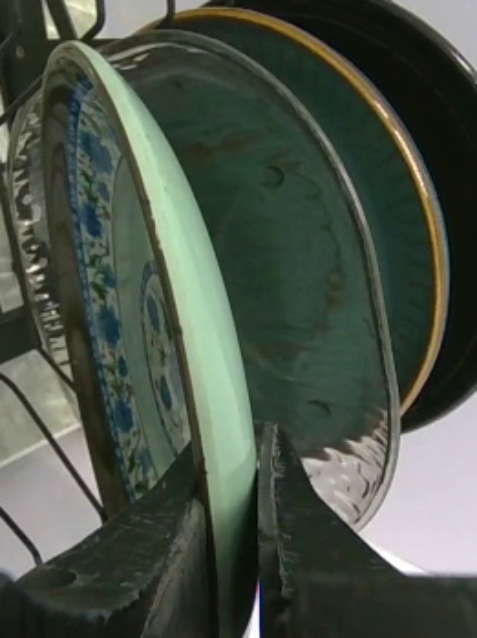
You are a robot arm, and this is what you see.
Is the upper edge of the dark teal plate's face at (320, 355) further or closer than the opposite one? Closer
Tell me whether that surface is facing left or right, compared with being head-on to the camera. Left
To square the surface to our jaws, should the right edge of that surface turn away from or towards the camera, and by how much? Turn it 36 deg away from the camera
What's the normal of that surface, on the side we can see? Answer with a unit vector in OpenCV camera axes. [-0.63, 0.16, -0.76]
